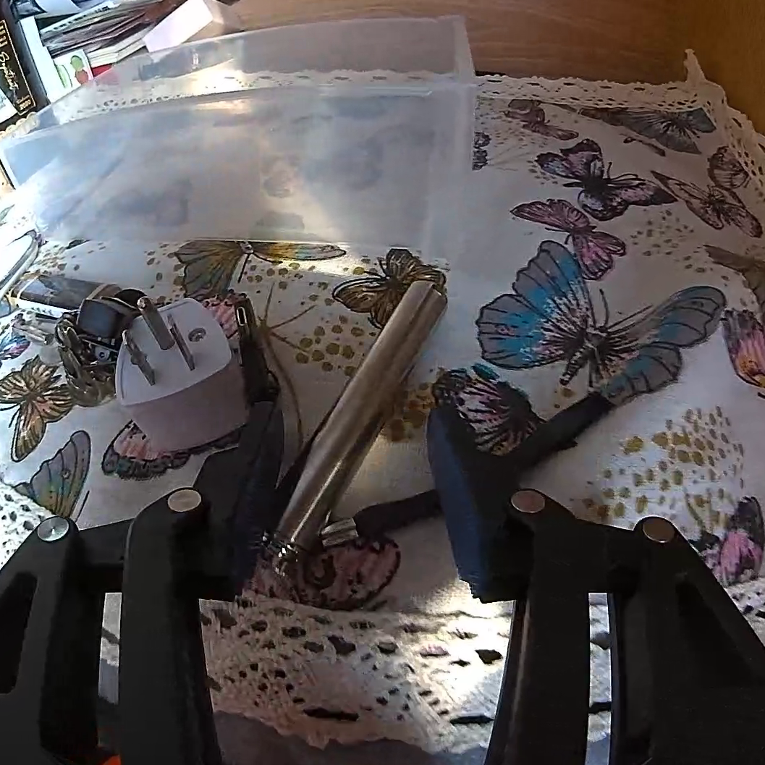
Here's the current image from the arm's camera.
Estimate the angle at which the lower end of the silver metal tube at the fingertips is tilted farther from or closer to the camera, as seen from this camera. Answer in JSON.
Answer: {"direction": "closer", "degrees": 26}
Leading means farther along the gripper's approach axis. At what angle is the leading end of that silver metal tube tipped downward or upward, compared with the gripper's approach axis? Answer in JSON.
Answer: {"direction": "up", "degrees": 35}
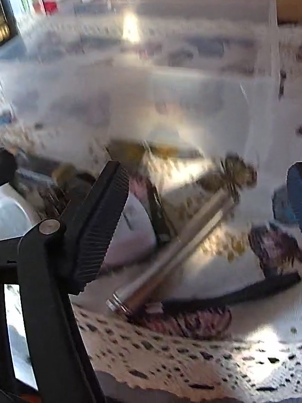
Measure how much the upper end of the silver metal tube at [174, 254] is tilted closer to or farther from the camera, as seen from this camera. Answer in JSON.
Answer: {"direction": "farther", "degrees": 16}
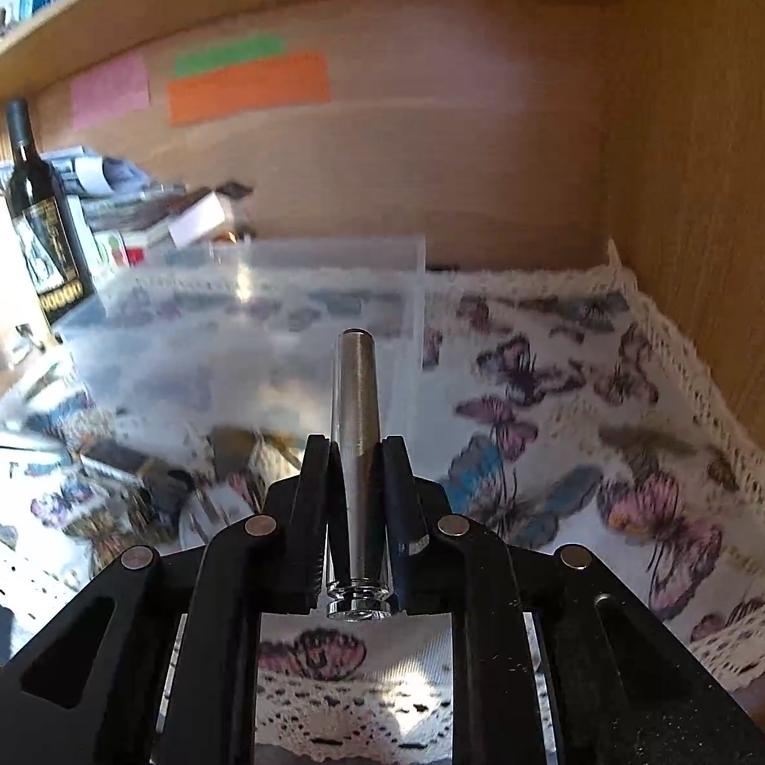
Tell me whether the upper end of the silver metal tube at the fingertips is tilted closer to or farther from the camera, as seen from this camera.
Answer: farther
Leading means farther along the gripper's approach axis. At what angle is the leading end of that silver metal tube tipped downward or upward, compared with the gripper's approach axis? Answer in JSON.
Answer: {"direction": "up", "degrees": 26}
